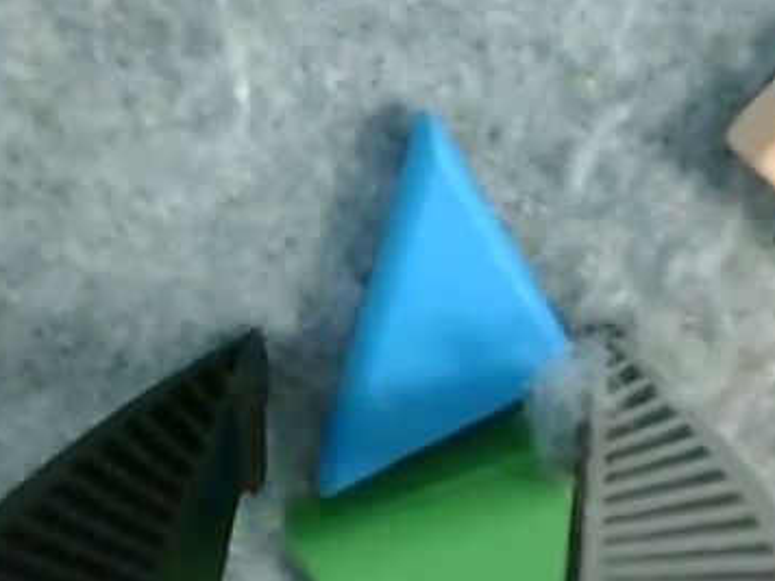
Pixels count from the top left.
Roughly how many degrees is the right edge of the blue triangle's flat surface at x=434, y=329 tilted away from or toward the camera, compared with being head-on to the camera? Away by 7°.
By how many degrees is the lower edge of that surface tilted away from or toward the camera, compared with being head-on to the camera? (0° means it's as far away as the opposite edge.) Away by 28°.
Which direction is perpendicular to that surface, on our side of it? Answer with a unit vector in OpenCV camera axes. x=0.06, y=0.43, z=-0.90
